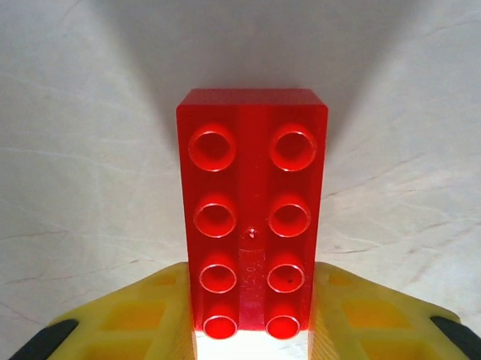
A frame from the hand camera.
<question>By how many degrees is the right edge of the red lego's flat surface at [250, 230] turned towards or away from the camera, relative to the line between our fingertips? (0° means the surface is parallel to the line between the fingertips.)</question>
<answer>1° towards.</answer>
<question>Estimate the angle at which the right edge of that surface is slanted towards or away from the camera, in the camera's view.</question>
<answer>0°.</answer>
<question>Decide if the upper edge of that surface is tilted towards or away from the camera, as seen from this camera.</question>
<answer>Towards.</answer>
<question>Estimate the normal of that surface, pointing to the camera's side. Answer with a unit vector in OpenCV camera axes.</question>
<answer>[-0.03, 0.42, -0.91]</answer>
